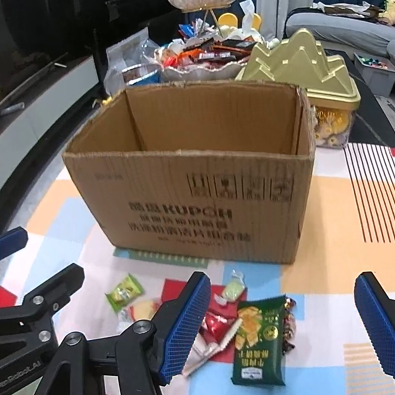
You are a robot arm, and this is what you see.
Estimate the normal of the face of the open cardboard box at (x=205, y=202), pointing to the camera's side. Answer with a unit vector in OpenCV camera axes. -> x=-0.24, y=0.73, z=-0.64
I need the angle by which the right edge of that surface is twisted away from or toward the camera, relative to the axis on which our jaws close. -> 1 deg toward.
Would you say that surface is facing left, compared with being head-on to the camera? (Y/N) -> Y
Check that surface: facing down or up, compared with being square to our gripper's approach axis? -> Down.
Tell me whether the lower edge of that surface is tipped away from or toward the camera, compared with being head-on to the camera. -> Away.
